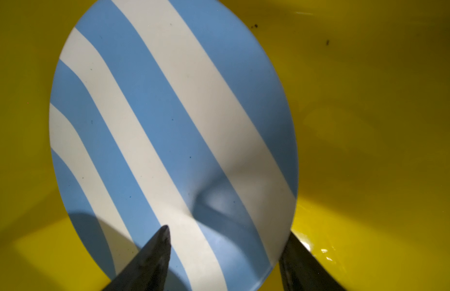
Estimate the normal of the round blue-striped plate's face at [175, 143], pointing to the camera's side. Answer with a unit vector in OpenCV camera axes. (-0.38, 0.16, -0.91)
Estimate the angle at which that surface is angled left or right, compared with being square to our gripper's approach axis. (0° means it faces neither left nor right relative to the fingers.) Left by 24 degrees.
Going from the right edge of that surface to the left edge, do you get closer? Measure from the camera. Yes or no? No.
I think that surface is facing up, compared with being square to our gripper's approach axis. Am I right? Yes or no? Yes.
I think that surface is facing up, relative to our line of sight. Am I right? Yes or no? No.
